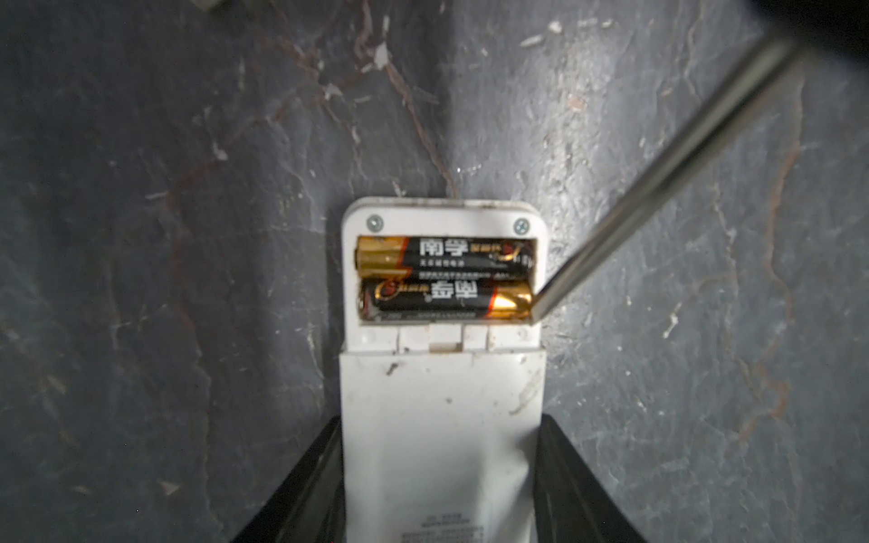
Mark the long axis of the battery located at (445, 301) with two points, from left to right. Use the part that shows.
(359, 303) and (531, 299)
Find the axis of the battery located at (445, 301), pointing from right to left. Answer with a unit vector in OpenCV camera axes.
[-1.00, 0.01, -0.08]
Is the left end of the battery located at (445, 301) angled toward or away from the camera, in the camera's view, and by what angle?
7° toward the camera
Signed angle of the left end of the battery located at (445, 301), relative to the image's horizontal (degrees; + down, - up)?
1
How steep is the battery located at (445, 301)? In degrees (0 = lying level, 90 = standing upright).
0°
